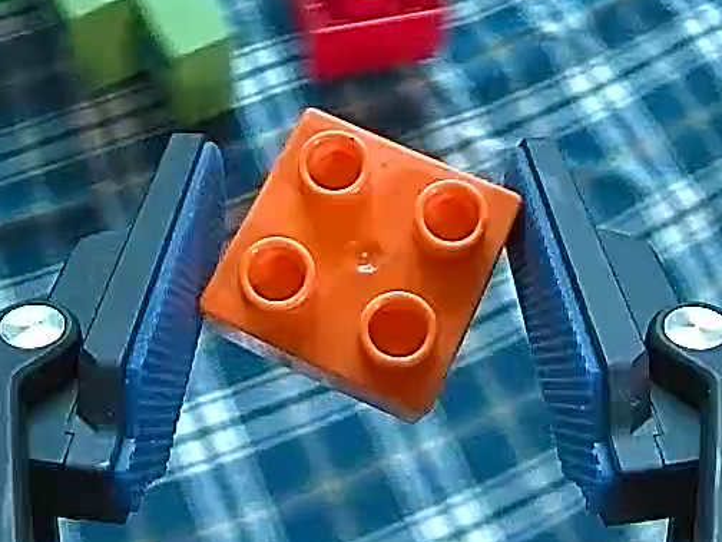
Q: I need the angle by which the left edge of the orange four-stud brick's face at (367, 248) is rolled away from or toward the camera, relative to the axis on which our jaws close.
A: 1° away
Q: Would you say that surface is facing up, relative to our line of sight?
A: Yes
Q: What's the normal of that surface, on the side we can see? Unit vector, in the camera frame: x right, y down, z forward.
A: (-0.01, -0.25, -0.97)
